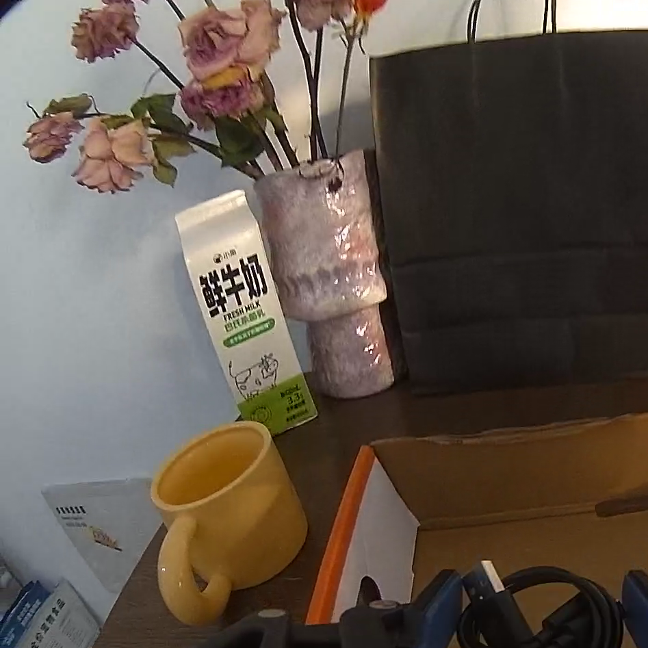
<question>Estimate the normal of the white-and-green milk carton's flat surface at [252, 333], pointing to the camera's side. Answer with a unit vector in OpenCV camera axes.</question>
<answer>[0.27, 0.18, -0.95]</answer>
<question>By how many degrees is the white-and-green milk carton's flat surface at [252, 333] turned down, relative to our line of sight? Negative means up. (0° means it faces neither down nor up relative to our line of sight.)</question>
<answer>11</answer>
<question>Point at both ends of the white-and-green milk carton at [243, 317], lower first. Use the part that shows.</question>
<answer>[283, 433] and [213, 198]</answer>
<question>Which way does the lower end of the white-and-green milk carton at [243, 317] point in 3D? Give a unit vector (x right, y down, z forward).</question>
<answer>[0.27, 0.93, 0.24]</answer>
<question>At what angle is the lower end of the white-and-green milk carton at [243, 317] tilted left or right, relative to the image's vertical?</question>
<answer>16 degrees right</answer>
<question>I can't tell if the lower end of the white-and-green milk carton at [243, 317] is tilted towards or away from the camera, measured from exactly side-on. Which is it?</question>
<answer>away from the camera</answer>
